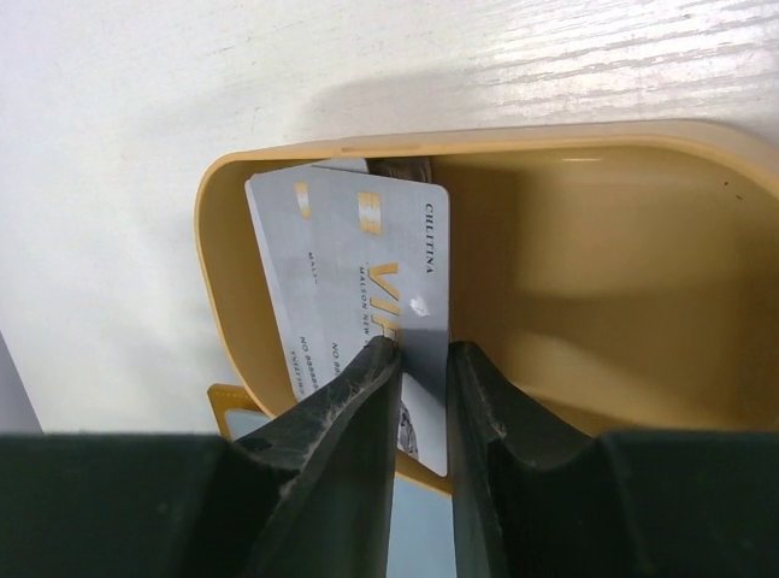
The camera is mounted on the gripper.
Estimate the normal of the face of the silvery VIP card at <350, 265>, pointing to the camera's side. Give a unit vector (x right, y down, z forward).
(-0.52, 0.43, -0.73)

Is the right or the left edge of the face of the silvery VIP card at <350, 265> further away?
The left edge.

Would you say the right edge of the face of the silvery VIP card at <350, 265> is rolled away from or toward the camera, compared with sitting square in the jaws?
Toward.

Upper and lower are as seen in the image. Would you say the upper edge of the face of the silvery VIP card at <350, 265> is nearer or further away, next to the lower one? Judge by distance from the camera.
Nearer.

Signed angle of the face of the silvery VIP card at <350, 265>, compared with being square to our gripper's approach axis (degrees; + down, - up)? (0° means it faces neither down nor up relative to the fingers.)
-21

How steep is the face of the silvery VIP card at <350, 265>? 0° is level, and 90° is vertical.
10 degrees.

